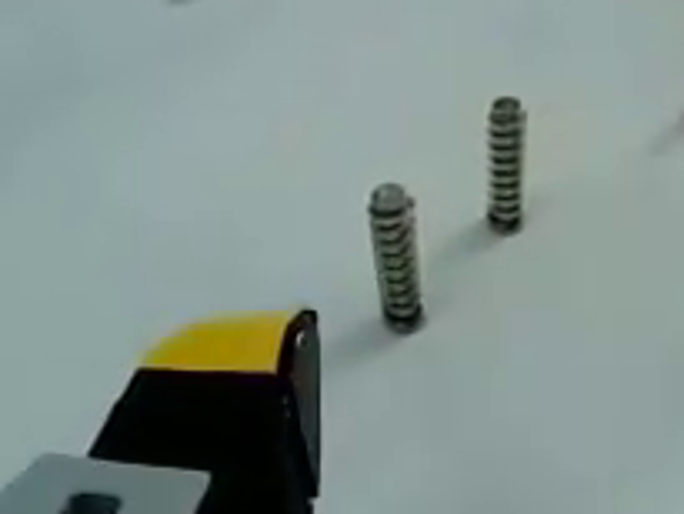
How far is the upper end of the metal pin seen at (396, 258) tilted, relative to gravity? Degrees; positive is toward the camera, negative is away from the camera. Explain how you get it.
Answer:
Ends: upper (389, 184); lower (404, 332)
Axis, lower to upper (right, down, forward): x=-0.10, y=-0.73, z=-0.68
Up: x=-0.12, y=-0.73, z=-0.68
Result: 0
